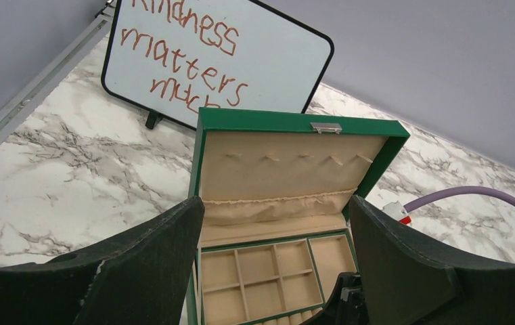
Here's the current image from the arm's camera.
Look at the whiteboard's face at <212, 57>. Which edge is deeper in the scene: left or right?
The left edge

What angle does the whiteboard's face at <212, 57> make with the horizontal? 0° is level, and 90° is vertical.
58 degrees

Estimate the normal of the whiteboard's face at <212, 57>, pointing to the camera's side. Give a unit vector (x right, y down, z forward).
[-0.11, 0.37, -0.92]

